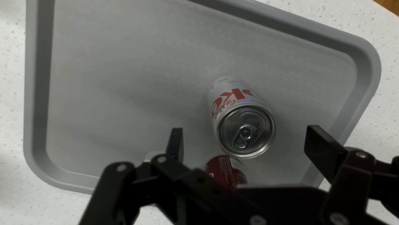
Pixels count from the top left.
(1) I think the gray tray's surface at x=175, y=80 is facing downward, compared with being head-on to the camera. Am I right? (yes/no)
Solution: yes
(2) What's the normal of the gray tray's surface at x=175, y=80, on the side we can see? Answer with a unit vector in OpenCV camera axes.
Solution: x=0.04, y=0.39, z=-0.92
